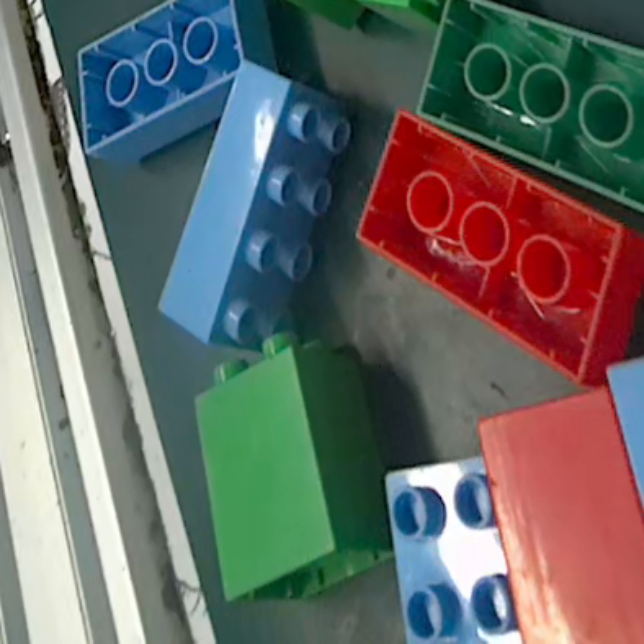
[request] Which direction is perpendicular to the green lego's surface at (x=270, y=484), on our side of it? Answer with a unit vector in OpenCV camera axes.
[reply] x=-0.52, y=-0.10, z=-0.85
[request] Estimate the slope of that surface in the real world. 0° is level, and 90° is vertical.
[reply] 2°
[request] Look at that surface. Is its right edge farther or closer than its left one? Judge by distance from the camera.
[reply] closer
